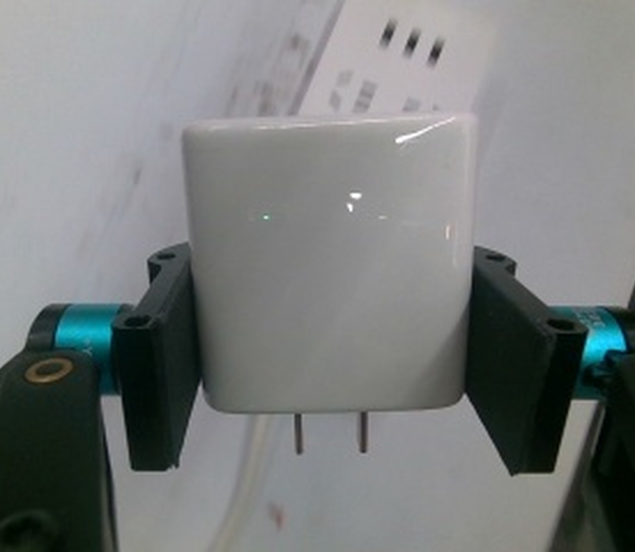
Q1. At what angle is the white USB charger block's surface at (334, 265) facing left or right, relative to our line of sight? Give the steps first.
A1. Normal (right, down, forward): x=0.06, y=0.26, z=-0.96
Result: 5° right

